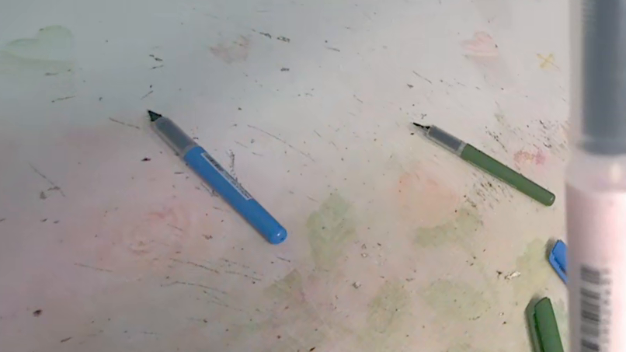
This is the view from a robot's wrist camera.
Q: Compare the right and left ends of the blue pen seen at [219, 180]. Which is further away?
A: left
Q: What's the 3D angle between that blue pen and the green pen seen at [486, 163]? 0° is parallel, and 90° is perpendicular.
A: 13 degrees
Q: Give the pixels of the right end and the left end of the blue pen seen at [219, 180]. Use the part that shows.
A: [283, 241] and [148, 111]
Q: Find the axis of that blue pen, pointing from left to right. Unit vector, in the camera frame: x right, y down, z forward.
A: (0.62, 0.62, -0.49)
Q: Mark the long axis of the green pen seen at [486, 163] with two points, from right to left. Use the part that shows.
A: [553, 202] and [414, 122]
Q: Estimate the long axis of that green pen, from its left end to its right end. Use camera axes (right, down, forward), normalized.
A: (0.78, 0.48, -0.40)
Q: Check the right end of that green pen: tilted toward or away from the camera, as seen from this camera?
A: toward
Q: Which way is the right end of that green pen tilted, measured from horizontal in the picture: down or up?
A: down
